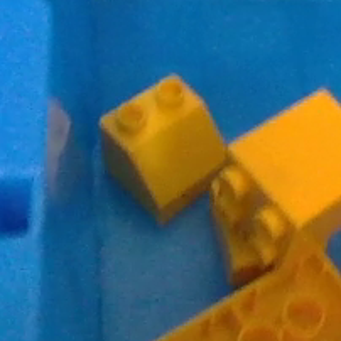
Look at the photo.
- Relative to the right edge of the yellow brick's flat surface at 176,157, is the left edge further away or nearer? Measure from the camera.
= Nearer
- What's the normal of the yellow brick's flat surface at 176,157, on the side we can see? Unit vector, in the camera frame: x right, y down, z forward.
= x=0.44, y=0.13, z=-0.89
